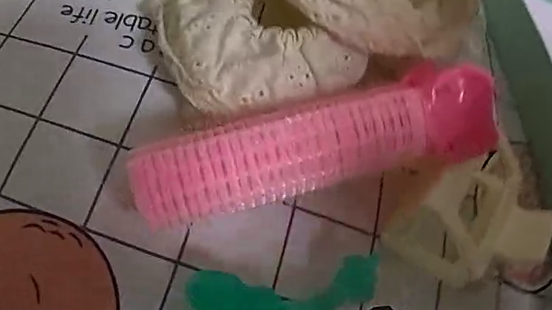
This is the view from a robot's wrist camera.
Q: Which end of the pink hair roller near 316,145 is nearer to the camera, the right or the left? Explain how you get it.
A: Ends: left 132,195; right 496,95
Axis, right to left (right, down, forward): x=-0.95, y=0.26, z=-0.17
Result: Left
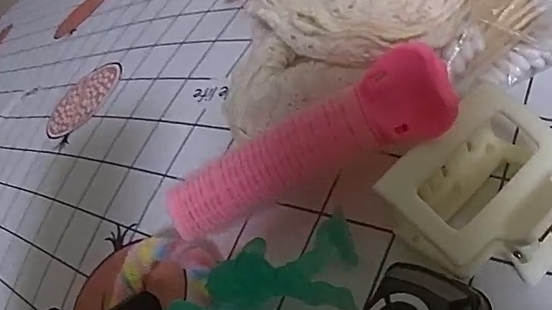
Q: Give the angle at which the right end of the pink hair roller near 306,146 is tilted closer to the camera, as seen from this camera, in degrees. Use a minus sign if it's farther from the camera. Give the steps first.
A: Ends: right 451,75; left 166,227
Axis, left to right (right, down, forward): x=0.77, y=-0.42, z=-0.48
Result: 28
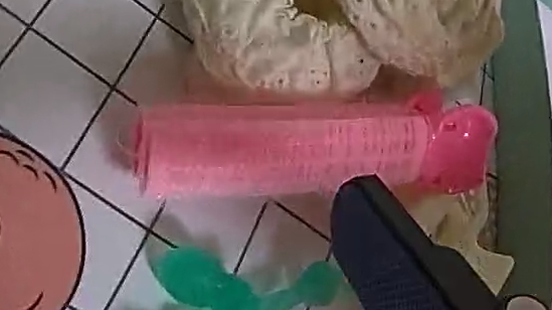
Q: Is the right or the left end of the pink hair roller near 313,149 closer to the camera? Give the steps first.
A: Ends: right 497,144; left 128,145
Axis, left to right (right, down, forward): x=0.92, y=0.02, z=0.39
Result: Left
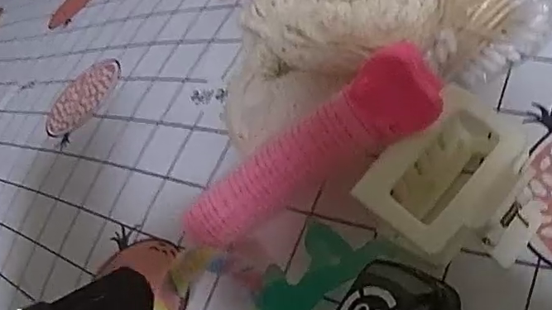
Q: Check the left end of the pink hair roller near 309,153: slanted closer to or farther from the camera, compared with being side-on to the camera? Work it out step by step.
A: Ends: left 188,242; right 433,69
Axis, right to left (right, down, forward): x=-0.71, y=0.52, z=0.49
Result: Farther
